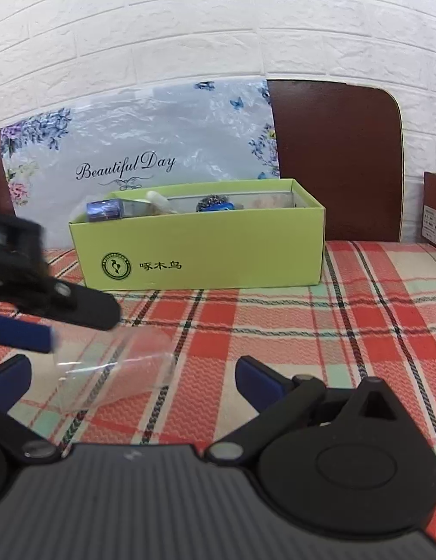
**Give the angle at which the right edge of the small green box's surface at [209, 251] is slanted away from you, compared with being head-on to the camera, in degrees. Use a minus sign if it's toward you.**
-3

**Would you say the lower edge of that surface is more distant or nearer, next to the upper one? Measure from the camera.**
More distant

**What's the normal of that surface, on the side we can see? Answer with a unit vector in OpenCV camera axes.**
x=-0.03, y=0.48, z=-0.88

